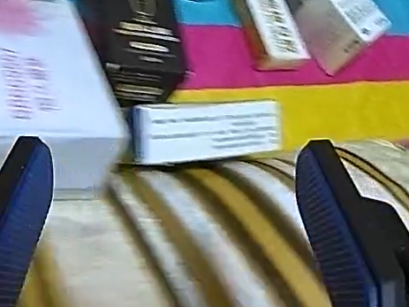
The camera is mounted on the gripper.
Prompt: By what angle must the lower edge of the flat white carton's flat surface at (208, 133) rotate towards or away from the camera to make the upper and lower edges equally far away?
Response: Turn it 3 deg towards the camera.

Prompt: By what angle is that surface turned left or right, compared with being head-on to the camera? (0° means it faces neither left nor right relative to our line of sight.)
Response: 34 deg right.

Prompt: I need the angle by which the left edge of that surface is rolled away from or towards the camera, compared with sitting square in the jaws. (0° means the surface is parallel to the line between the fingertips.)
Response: 29 deg towards.

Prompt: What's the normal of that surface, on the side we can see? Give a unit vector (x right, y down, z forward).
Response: x=0.55, y=0.07, z=-0.83

